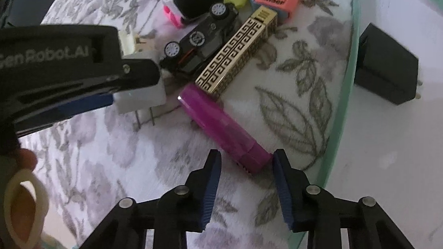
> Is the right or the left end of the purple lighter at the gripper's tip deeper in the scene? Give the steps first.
Ends: right (263, 168); left (182, 89)
Axis, left to right (right, down, forward): (0.71, 0.69, -0.18)
Result: The left end.
